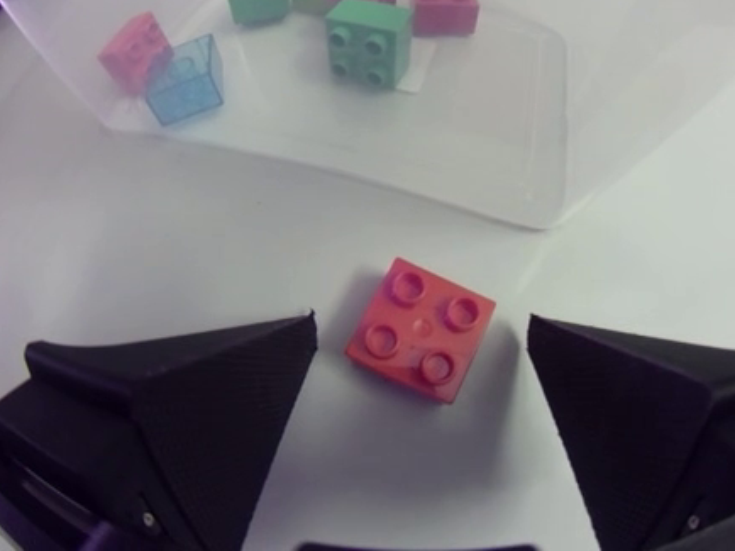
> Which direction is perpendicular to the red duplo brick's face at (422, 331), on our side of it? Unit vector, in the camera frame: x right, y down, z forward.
x=-0.06, y=-0.31, z=-0.95
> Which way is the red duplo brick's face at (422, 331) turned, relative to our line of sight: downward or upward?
upward
